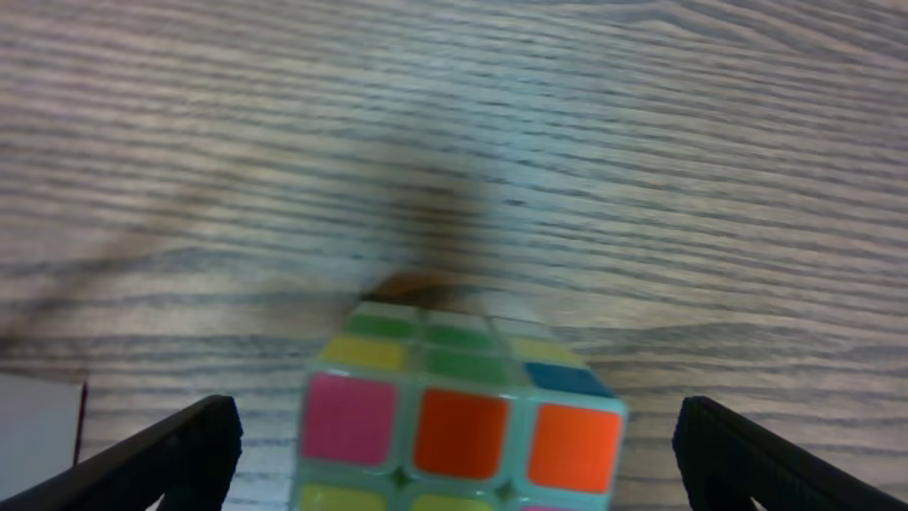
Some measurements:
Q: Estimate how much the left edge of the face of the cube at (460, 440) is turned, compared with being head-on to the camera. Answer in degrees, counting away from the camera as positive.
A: -4
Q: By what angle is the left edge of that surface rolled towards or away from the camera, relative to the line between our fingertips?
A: towards by 2 degrees
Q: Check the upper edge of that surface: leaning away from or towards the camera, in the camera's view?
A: towards
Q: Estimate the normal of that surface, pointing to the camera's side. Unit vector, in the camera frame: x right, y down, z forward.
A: [0.05, 0.09, -1.00]
